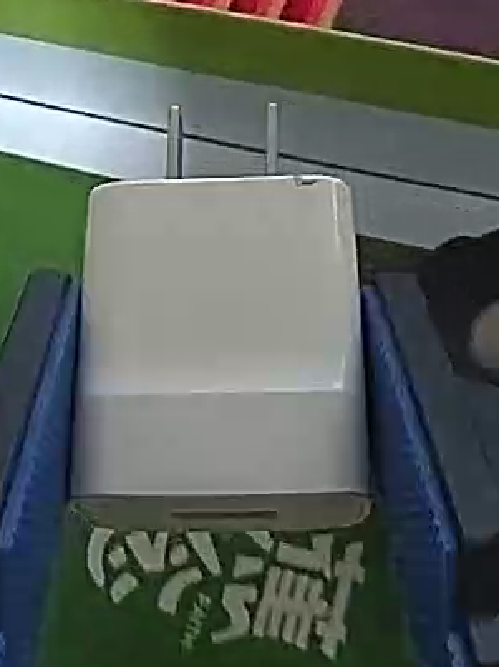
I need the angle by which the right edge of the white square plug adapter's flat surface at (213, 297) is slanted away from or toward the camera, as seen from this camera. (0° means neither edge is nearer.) 6° toward
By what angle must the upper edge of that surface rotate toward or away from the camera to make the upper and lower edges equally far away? Turn it 24° toward the camera
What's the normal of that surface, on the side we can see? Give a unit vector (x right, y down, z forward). [-0.07, -0.37, -0.93]
